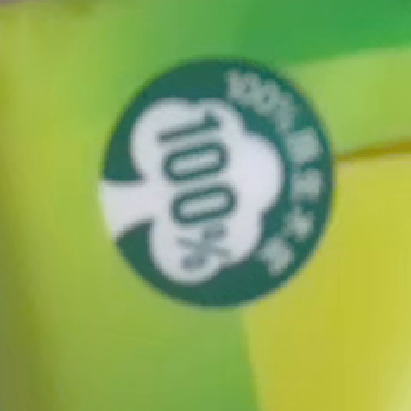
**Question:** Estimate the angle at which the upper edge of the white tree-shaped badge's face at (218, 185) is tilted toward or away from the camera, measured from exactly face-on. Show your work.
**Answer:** Normal (right, down, forward): (0.00, -0.11, -0.99)
Result: 7° away

